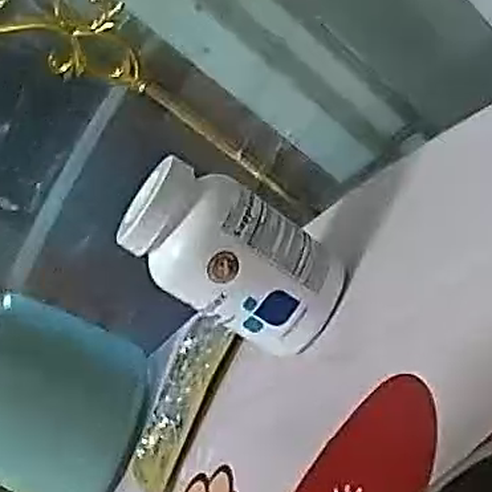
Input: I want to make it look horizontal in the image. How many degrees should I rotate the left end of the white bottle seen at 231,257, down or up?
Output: Turn it 37° down.
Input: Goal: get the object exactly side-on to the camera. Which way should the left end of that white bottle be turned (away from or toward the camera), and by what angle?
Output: Turn it 11° away from the camera.
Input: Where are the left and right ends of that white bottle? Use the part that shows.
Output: 140,188 and 325,325
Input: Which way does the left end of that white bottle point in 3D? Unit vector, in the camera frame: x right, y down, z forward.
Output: x=-0.79, y=-0.58, z=-0.20
